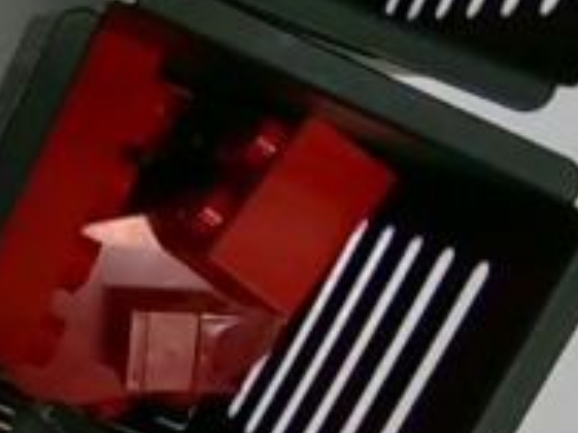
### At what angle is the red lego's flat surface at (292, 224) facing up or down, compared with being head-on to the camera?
6 deg down

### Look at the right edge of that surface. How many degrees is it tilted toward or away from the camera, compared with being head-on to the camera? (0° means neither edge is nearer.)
14 deg away from the camera

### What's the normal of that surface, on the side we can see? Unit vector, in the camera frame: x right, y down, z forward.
x=0.24, y=0.10, z=-0.96

